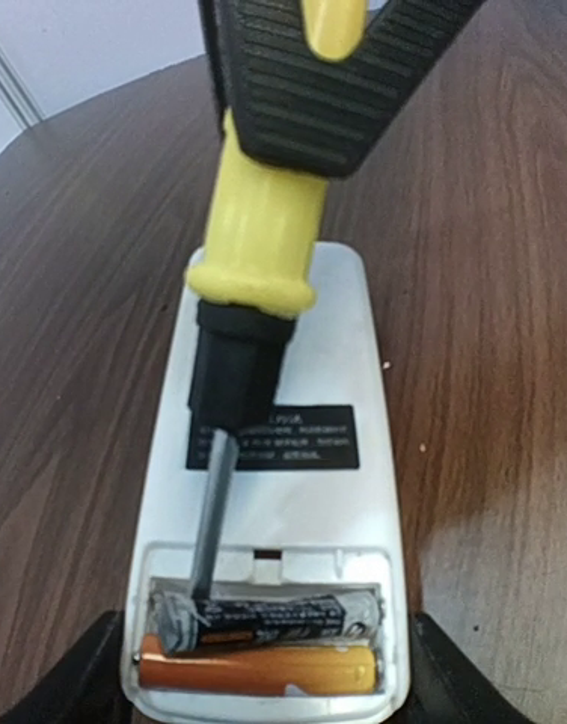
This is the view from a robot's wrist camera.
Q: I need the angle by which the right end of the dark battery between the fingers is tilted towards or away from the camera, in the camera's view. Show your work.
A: Ends: right [380, 609]; left [154, 628]
Axis, left to right (right, down, forward): [0.98, -0.01, 0.20]
Result: Away from the camera by 9 degrees.
